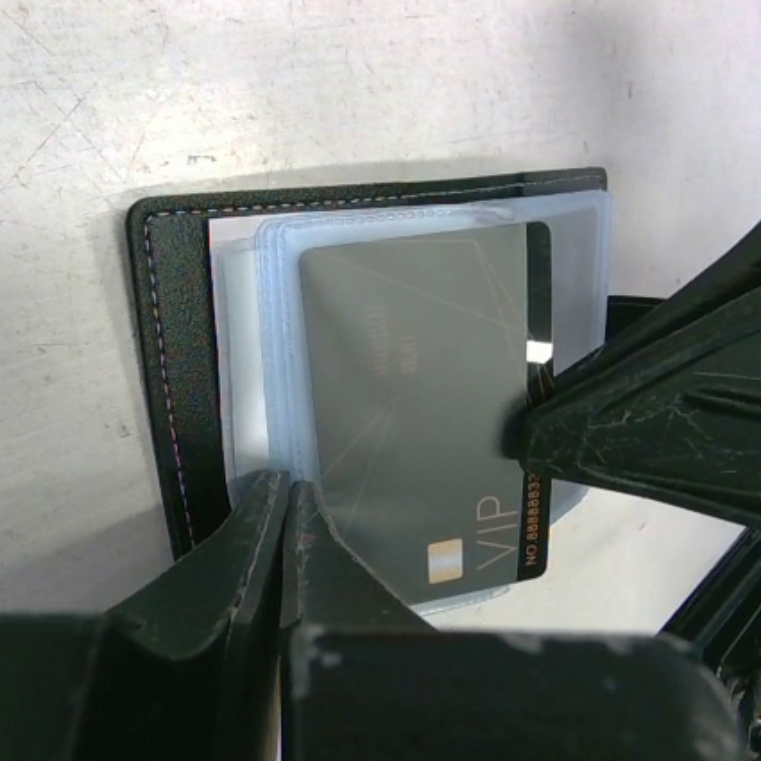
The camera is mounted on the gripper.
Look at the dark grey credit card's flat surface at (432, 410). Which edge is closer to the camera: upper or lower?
Upper.
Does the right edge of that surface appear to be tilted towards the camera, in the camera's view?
No.
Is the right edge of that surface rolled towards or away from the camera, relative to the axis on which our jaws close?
Away.
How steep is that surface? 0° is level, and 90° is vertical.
24 degrees.
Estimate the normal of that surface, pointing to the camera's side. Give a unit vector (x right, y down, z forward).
[0.40, 0.20, -0.89]
